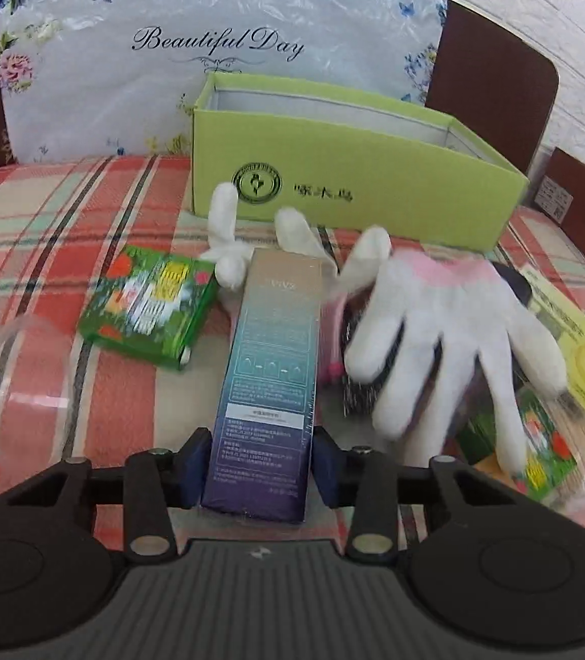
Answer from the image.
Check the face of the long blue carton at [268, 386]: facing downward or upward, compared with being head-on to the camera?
Up.
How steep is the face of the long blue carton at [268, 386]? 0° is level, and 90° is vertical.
6°.
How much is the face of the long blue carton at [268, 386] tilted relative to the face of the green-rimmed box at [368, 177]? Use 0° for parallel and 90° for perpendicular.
86°.
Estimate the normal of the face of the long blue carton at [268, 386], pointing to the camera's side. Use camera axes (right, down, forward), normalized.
[0.18, -0.57, -0.80]
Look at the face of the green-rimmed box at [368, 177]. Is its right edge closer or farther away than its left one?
Farther away.
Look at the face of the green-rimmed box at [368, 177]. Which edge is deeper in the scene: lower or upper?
Lower.
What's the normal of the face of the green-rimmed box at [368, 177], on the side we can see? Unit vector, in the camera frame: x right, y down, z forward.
[0.09, 0.78, -0.62]
